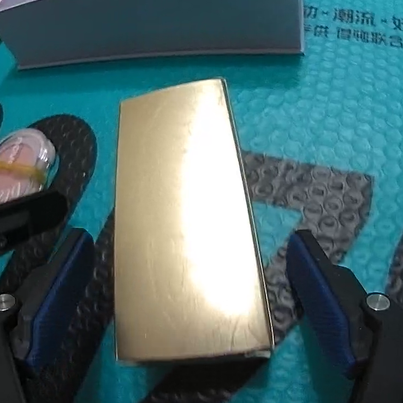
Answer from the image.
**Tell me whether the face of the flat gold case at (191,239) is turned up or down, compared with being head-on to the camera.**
up

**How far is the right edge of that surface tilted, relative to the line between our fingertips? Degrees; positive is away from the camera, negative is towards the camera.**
-13

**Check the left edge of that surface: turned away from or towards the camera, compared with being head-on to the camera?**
away from the camera

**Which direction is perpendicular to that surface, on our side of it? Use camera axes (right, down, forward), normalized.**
(-0.20, -0.42, -0.89)

